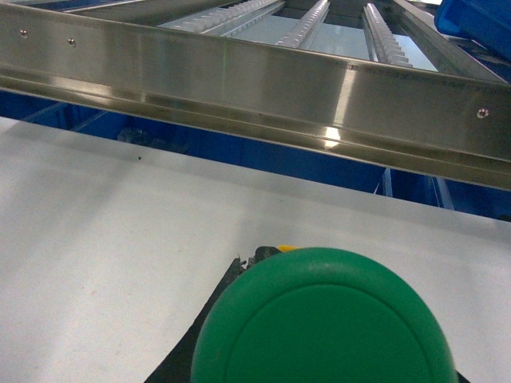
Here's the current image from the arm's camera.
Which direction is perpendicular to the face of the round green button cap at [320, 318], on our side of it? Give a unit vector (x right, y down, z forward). x=-0.09, y=-0.27, z=-0.96
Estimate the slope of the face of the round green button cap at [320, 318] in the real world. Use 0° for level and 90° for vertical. 30 degrees
